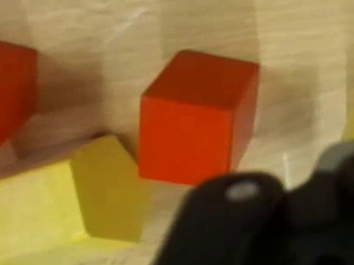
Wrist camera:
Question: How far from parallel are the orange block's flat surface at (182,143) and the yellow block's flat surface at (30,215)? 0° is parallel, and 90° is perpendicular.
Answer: 28°

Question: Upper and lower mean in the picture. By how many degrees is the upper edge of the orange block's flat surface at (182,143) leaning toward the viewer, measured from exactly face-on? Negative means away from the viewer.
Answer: 34

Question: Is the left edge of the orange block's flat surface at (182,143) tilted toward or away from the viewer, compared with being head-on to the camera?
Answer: away

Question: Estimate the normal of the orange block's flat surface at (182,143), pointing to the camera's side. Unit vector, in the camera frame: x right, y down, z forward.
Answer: (-0.31, 0.51, -0.80)

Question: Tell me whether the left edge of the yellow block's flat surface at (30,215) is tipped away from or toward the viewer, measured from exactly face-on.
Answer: away

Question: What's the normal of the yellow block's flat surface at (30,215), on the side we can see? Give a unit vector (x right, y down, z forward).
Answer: (-0.50, 0.07, -0.86)

